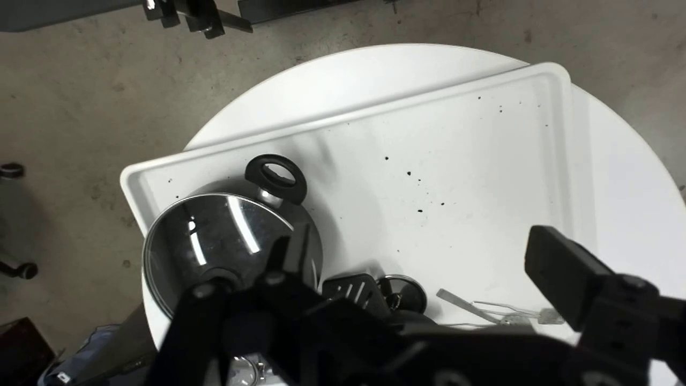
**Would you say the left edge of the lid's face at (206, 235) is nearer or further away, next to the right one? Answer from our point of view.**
further away

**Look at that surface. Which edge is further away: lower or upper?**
the lower edge

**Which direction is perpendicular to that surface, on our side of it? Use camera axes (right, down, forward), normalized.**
[-0.18, 0.32, -0.93]

